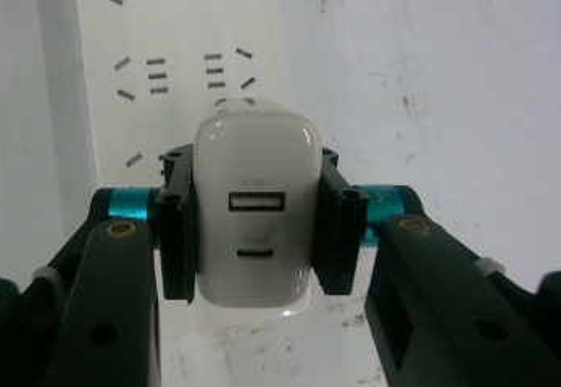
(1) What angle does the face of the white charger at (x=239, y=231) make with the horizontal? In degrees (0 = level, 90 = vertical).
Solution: 19°
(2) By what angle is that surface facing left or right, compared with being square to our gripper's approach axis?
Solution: left by 4°
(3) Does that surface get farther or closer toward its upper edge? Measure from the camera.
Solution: closer
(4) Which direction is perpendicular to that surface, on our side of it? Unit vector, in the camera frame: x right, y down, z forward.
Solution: (0.11, 0.26, -0.96)
